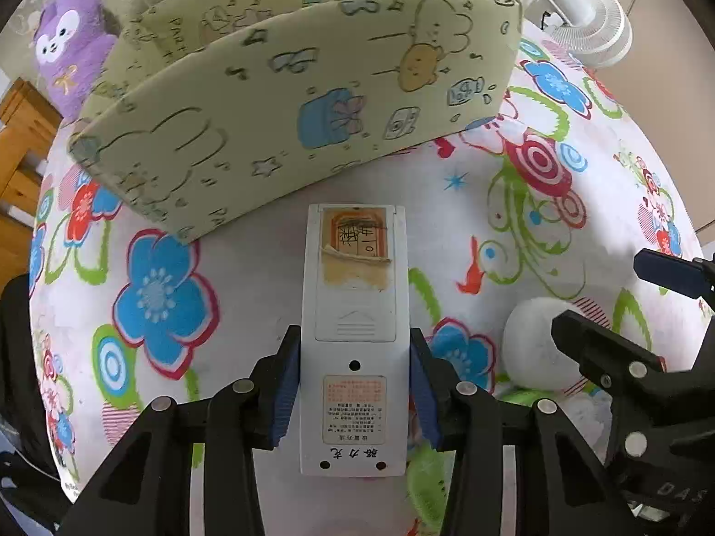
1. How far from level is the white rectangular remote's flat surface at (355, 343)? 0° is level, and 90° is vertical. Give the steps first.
Normal (right, down, forward): (0.02, -0.27, -0.96)
Up: (-0.02, -0.24, -0.97)
Result: 3 degrees
